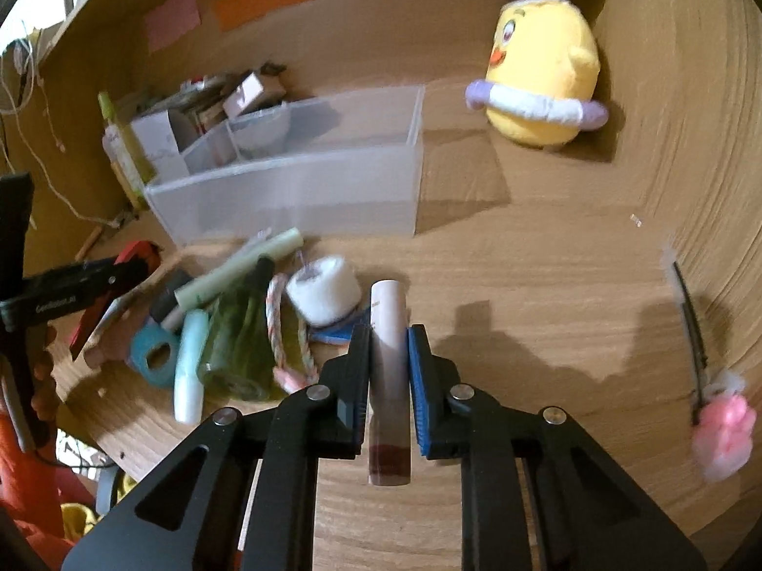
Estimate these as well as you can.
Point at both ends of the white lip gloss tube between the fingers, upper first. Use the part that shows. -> column 390, row 279 and column 389, row 486
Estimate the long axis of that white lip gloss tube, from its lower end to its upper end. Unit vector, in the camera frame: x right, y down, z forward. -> x=0.02, y=-0.83, z=0.56
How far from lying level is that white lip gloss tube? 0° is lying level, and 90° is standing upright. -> 6°
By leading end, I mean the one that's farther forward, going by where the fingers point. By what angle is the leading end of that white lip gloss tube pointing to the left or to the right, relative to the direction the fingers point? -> 1° to the right
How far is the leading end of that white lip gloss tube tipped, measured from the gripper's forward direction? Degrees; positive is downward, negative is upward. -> -37
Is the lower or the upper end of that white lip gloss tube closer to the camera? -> The lower end
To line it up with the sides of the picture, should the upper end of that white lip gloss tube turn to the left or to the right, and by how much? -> 0°
